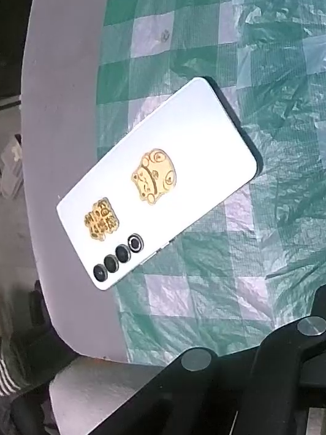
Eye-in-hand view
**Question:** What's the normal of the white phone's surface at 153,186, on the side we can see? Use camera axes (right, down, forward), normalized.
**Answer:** (-0.48, 0.12, -0.87)

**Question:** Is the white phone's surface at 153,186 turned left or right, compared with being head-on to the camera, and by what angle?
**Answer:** left by 30 degrees

